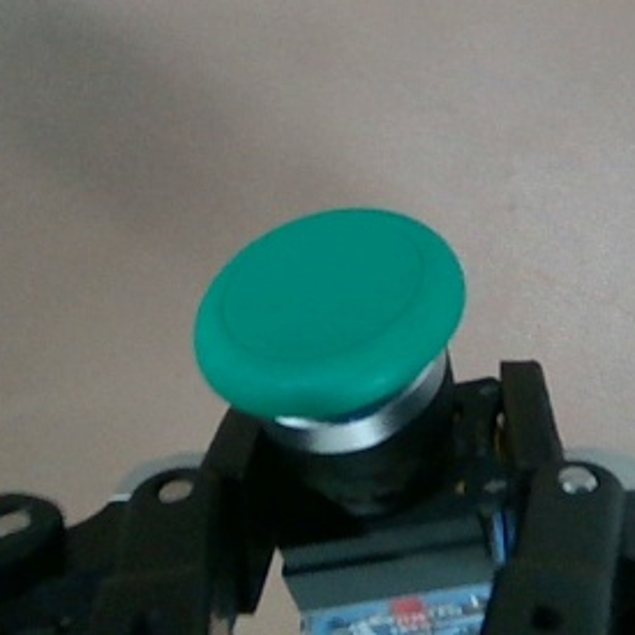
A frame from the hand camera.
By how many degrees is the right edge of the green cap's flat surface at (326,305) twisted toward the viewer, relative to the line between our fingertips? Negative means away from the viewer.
6

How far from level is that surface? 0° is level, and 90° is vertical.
58 degrees.

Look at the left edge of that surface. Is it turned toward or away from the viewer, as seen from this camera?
Away.

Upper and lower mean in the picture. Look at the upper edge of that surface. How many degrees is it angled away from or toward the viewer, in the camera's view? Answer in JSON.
{"direction": "away", "degrees": 46}

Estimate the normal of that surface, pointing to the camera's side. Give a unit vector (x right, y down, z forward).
x=-0.19, y=-0.70, z=-0.69

